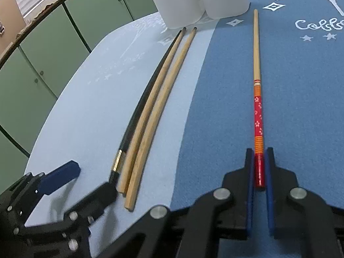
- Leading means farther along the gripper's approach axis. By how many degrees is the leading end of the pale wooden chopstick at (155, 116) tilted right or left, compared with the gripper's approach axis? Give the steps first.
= Ends: upper (196, 27); lower (128, 210)
Axis, lower to upper (right, down, forward): [0.27, -0.84, 0.47]
Fingers: [0.39, -0.36, 0.85]
Result: right by 2°
